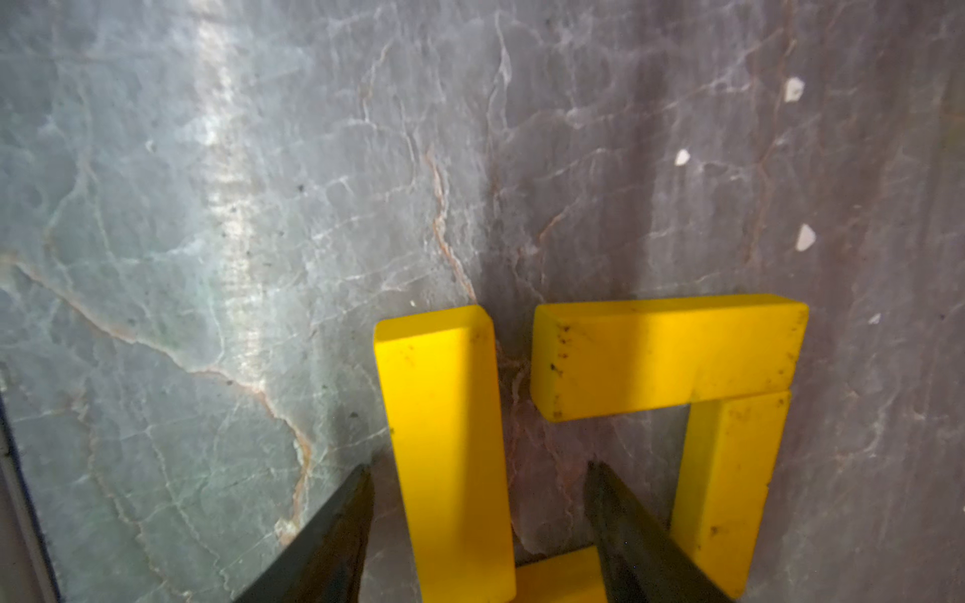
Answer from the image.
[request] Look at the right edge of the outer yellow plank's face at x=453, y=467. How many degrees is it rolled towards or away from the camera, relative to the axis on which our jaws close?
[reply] Away from the camera by 15 degrees
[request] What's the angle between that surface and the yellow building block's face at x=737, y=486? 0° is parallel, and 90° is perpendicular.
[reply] 3 degrees
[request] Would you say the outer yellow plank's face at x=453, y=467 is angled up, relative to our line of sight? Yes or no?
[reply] No
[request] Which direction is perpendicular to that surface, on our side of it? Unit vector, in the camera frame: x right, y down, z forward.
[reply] [0.26, 0.27, -0.93]
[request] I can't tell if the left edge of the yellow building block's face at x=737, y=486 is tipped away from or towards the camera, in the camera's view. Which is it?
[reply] Towards the camera
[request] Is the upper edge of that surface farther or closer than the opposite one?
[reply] Closer
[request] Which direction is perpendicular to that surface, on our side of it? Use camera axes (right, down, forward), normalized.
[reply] [0.22, 0.26, -0.94]
